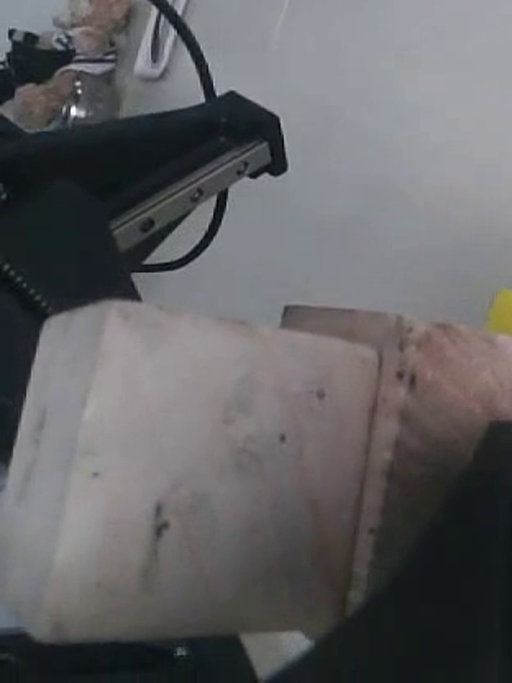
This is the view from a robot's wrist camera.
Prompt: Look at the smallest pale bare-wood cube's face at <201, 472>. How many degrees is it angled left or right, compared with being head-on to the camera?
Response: Right by 14 degrees

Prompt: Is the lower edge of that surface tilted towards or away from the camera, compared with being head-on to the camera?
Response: Away from the camera

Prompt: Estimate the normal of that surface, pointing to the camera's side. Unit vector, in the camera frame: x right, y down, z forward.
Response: x=0.28, y=0.14, z=-0.95

